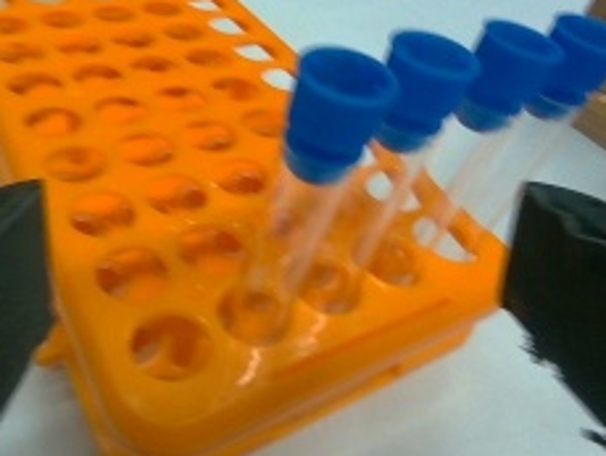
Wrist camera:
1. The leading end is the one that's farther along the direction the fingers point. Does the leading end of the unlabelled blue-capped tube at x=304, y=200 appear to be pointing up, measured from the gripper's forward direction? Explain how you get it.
Ends: lower x=254, y=345; upper x=355, y=52
Axis, upper to lower (right, down, forward): [-0.21, 0.57, 0.80]
Fingers: [-0.13, -0.36, 0.93]
Result: no
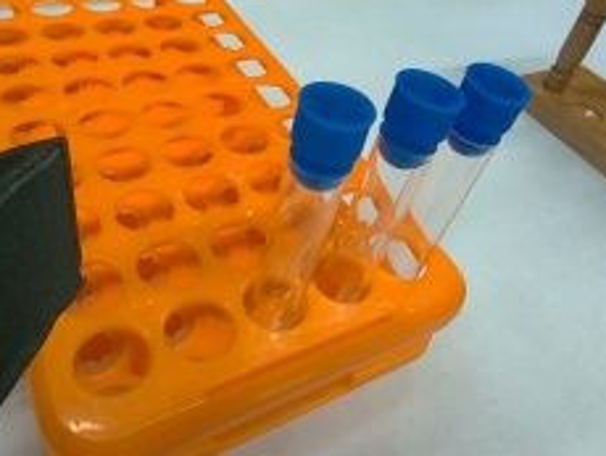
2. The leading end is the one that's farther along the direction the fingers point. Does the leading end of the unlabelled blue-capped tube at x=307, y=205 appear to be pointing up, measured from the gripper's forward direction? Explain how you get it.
Ends: lower x=269, y=329; upper x=343, y=85
Axis, upper to lower (right, down, forward): [-0.19, 0.62, 0.76]
Fingers: [-0.01, -0.44, 0.90]
Result: no
